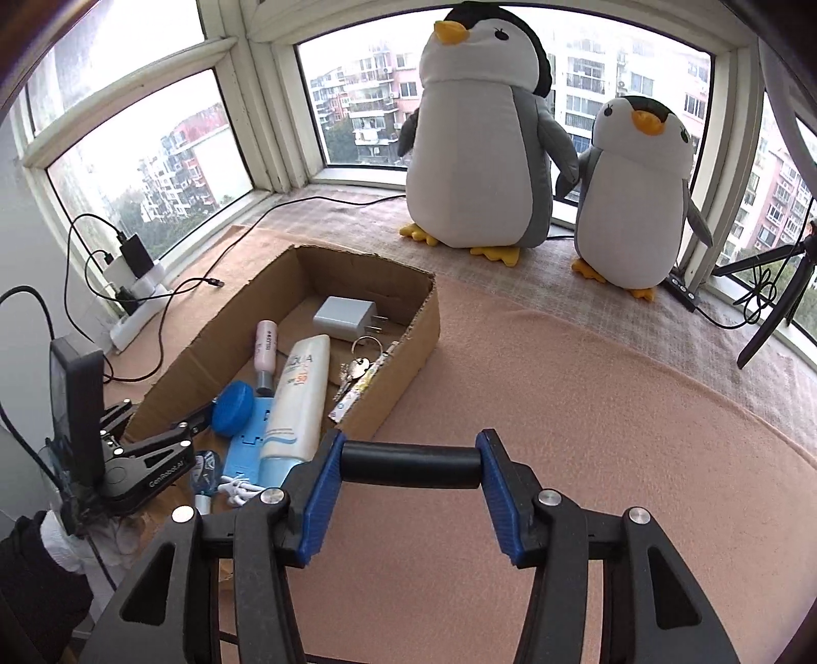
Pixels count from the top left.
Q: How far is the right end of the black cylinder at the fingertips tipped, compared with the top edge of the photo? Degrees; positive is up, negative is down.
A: -4
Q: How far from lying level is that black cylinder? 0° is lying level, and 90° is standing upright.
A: 9 degrees
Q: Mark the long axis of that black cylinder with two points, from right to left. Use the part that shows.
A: x=482, y=470 and x=340, y=460
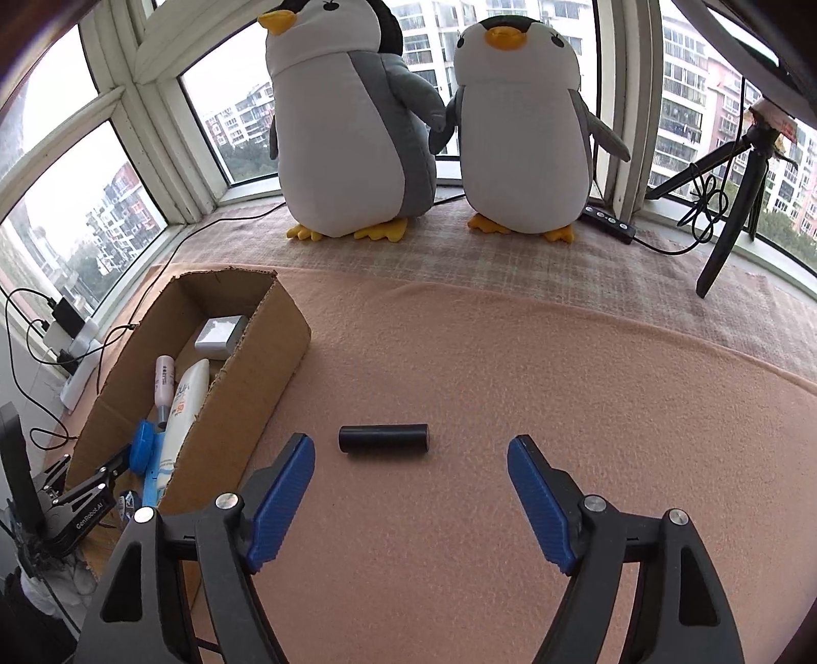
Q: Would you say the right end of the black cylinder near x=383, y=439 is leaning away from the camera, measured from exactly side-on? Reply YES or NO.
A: NO
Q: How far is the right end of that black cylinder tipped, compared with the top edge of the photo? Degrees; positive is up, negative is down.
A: 3
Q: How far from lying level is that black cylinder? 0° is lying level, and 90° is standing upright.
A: 0 degrees
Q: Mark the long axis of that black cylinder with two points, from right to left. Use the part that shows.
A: x=428, y=436 and x=338, y=440
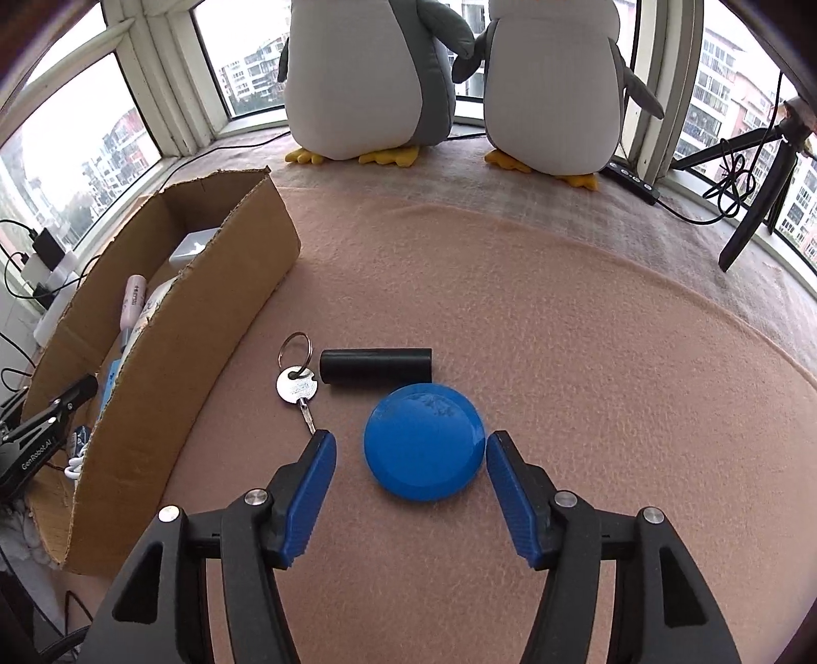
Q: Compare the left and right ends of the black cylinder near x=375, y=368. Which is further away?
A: Left
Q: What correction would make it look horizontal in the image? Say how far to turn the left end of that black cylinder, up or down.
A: Turn it 1 degree down
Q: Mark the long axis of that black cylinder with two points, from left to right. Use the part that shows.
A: x=318, y=367 and x=432, y=368
